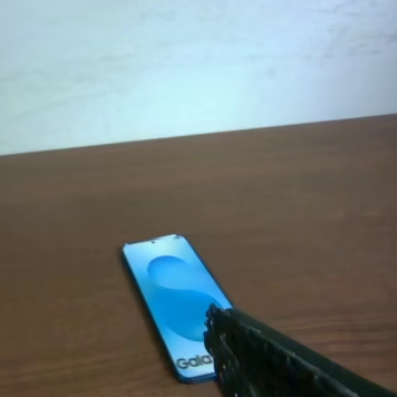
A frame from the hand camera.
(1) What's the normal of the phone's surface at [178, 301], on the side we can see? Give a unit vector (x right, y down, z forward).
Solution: [0.12, -0.82, -0.56]
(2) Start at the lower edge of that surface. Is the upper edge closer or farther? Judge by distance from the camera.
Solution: farther
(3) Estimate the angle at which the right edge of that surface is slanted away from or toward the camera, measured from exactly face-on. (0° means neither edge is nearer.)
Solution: away by 9 deg
